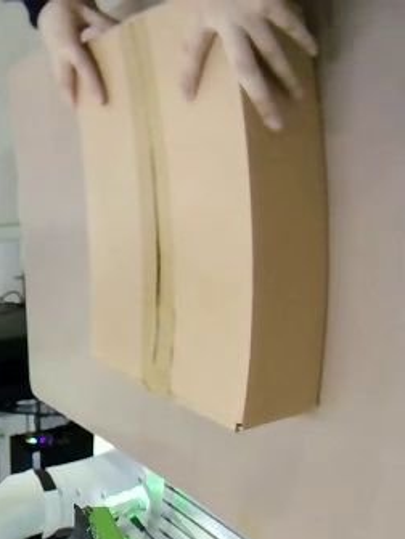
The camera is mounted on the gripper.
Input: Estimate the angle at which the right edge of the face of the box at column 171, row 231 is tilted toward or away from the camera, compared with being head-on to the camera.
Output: 53° toward.
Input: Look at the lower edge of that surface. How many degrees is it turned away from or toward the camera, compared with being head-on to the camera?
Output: 3° away.
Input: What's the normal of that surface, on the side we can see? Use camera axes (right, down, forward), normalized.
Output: [-0.77, 0.05, -0.64]
